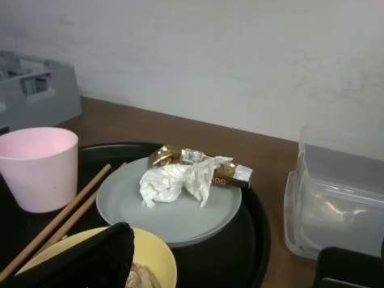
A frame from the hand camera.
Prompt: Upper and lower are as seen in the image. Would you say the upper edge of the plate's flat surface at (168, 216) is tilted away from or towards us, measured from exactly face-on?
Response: away

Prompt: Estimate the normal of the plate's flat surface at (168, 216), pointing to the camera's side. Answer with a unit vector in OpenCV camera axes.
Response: x=0.05, y=-0.88, z=-0.48

